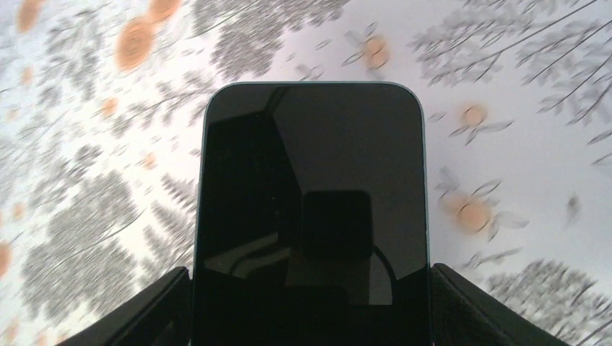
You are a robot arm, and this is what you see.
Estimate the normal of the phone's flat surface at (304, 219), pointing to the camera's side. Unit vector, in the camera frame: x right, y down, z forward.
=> x=-0.03, y=-0.15, z=-0.99
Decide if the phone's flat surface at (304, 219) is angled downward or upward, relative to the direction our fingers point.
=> Upward
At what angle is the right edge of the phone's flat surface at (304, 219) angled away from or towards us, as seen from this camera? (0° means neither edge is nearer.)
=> Towards us by 2°
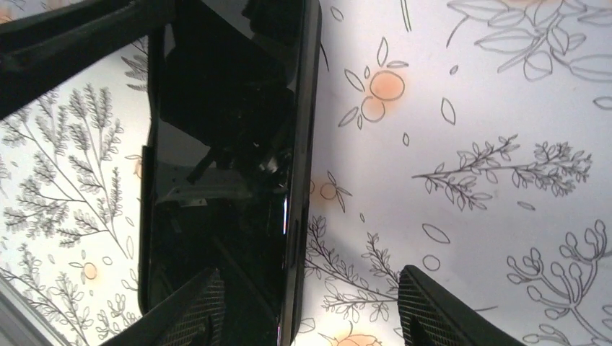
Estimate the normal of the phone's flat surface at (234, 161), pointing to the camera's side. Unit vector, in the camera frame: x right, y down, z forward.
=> x=-0.27, y=0.04, z=-0.96
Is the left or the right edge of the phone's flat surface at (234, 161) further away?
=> The left edge
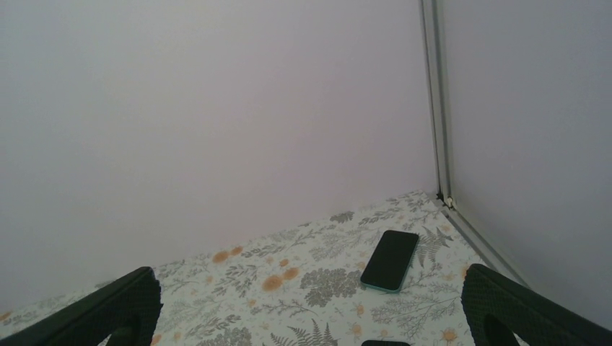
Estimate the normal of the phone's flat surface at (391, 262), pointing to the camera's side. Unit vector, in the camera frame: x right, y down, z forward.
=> x=-0.27, y=-0.85, z=-0.45
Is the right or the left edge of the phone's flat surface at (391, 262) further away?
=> The left edge
